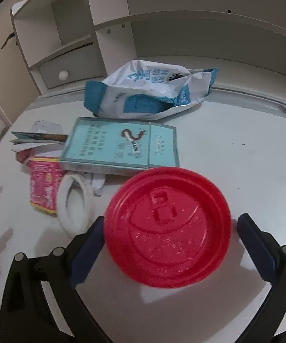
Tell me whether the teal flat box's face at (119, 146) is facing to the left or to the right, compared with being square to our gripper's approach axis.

To the right

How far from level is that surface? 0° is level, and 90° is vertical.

16°

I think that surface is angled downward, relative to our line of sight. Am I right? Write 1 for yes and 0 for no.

0

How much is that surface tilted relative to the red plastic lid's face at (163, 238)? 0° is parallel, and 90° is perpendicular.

11°

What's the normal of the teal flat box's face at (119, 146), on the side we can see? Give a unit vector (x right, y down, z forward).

[0.05, -0.47, -0.88]

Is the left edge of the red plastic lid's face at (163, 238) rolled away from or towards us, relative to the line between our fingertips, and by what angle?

2° towards us

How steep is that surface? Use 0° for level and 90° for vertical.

8°

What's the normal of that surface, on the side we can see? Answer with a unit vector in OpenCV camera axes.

[-0.14, -0.44, -0.89]

